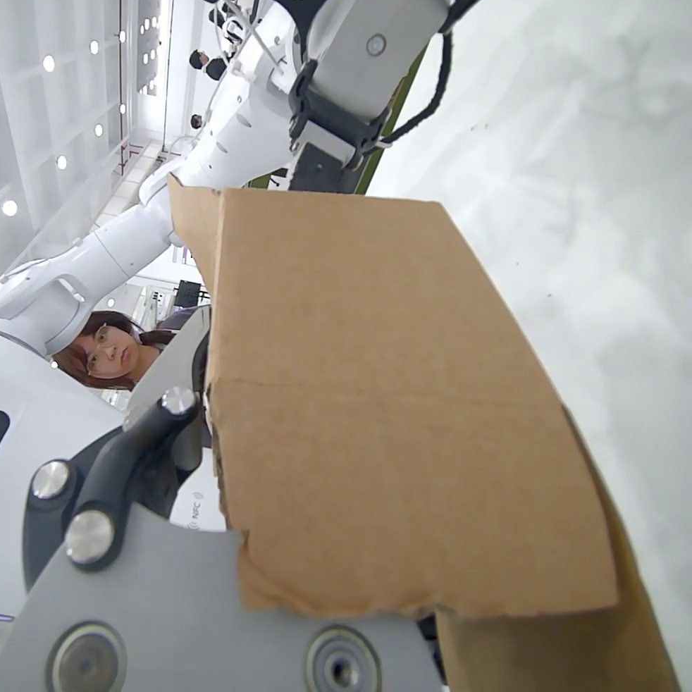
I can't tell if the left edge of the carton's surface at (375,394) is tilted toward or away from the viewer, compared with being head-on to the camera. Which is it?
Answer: Toward.
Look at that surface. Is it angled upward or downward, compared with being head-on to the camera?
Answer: Up.
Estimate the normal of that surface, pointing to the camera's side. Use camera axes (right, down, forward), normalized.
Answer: (0.28, -0.55, -0.79)
